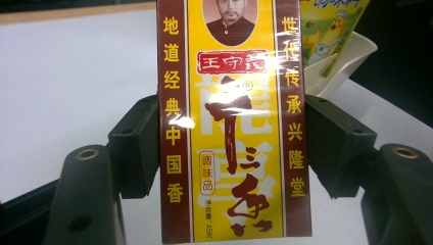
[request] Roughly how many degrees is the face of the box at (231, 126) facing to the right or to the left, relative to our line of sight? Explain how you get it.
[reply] Normal (right, down, forward): [0.06, -0.06, -1.00]
Result: 7° to the right
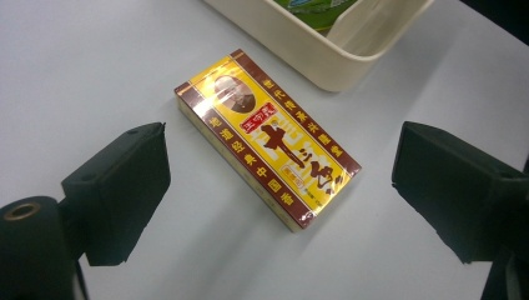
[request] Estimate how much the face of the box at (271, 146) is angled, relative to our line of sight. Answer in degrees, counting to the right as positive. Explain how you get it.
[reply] Normal (right, down, forward): [0.17, -0.38, -0.91]
Result: 12
